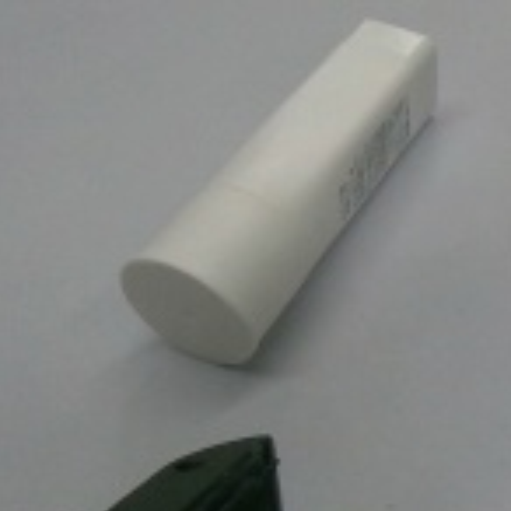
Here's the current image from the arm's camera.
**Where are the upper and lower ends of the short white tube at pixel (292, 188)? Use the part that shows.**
(421, 32) and (166, 342)

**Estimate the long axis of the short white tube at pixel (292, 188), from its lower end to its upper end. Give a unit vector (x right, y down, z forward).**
[0.51, -0.65, 0.57]

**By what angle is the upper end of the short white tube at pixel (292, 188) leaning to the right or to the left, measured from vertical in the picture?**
To the right by 39°.

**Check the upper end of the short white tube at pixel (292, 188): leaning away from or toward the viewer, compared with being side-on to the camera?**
Away from the viewer.

